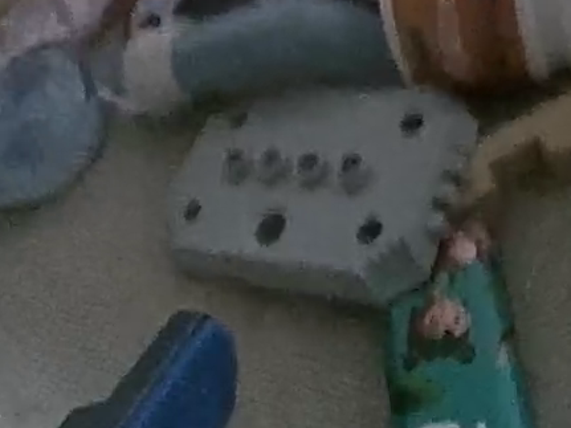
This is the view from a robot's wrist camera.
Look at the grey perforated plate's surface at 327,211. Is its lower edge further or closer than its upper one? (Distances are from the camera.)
Closer
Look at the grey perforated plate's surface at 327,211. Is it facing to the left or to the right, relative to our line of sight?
To the left
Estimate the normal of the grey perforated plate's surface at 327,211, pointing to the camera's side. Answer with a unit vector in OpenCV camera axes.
x=-0.53, y=-0.50, z=-0.68
